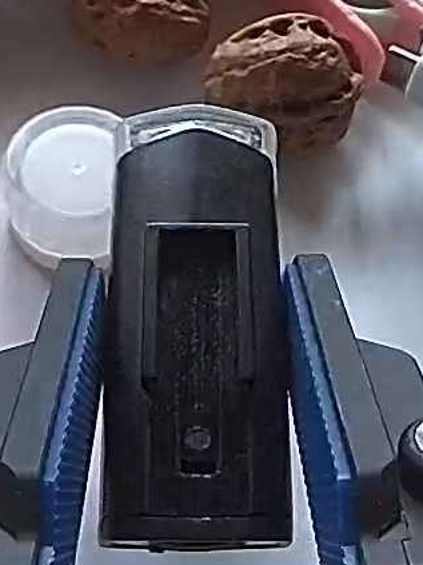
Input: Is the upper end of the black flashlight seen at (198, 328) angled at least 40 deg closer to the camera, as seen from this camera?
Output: No.
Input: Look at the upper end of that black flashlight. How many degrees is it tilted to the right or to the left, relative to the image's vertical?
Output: 2 deg left.
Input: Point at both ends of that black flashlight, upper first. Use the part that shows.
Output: (189, 105) and (207, 550)
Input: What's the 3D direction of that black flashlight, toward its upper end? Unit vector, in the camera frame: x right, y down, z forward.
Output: (-0.05, -0.94, 0.33)
